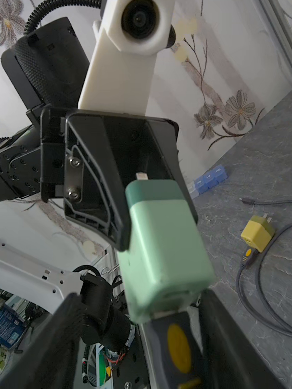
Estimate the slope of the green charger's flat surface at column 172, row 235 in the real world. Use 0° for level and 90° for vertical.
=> 55 degrees.
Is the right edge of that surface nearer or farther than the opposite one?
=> Farther.
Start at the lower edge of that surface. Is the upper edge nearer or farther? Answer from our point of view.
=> Farther.
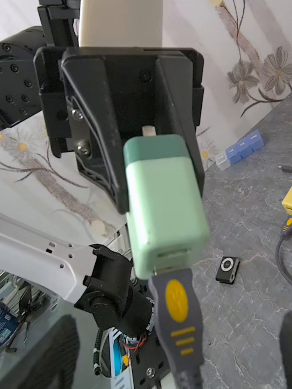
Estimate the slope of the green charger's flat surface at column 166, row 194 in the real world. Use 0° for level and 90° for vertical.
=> 53 degrees.
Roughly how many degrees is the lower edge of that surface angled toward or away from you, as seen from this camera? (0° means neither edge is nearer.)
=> Toward by 23 degrees.
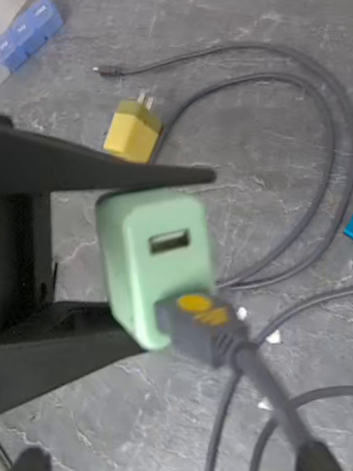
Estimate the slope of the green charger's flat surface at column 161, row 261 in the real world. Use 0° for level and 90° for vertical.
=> 51 degrees.
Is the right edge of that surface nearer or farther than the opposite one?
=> Farther.
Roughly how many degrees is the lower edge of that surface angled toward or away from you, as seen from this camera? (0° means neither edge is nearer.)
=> Away by 5 degrees.
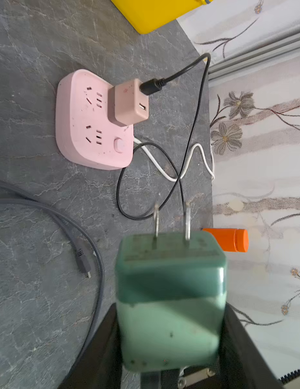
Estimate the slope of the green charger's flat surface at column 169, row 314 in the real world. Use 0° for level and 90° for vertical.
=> 57 degrees.
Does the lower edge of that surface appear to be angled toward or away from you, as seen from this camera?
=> Away.
